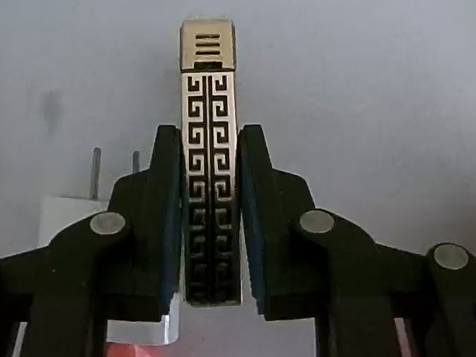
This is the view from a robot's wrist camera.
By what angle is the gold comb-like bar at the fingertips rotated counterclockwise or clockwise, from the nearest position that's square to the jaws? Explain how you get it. Ends: upper (207, 18); lower (214, 304)
Axis, lower to upper (right, down, forward): [-0.03, -1.00, -0.04]
Fingers: [-0.08, -0.57, 0.81]
Result: 2° counterclockwise
